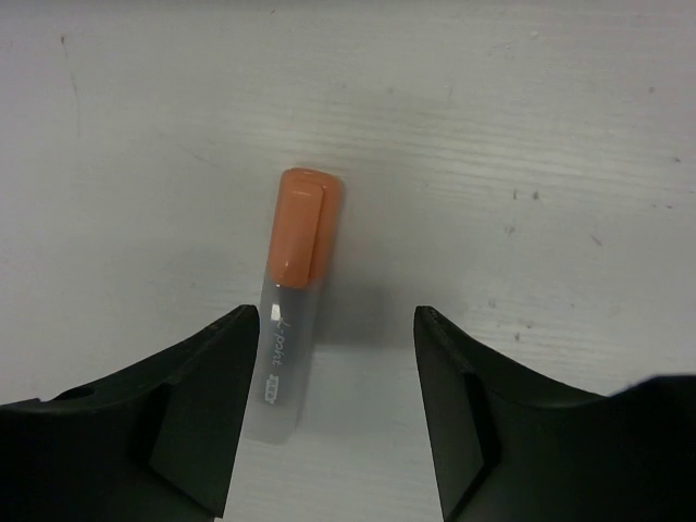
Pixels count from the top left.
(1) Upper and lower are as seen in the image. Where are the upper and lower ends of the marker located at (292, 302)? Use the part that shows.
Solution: (315, 170) and (268, 442)
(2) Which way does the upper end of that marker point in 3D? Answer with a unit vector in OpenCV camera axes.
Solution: x=0.20, y=-0.92, z=-0.35
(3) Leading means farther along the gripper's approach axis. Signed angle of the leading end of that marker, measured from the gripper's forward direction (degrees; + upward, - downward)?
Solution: 61
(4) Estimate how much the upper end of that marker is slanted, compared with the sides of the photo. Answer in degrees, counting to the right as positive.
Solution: 10
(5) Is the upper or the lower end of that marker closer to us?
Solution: the upper end
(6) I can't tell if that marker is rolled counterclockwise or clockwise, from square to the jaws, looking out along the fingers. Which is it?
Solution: clockwise
